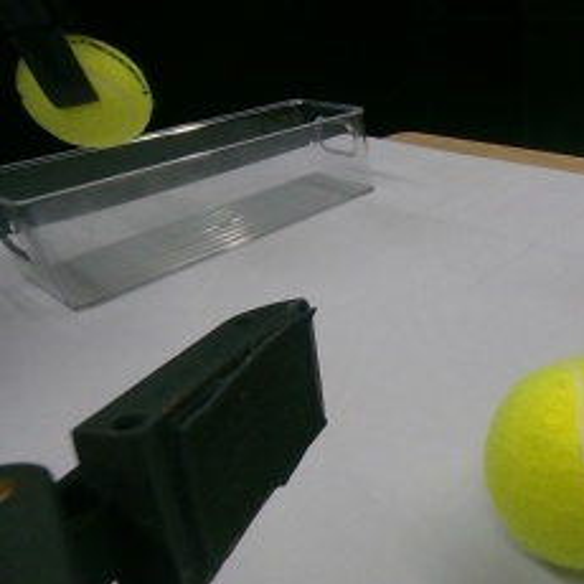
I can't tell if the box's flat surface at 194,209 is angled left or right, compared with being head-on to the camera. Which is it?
right
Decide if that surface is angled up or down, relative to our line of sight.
down
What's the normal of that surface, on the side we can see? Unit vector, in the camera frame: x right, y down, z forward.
[0.57, 0.29, -0.77]
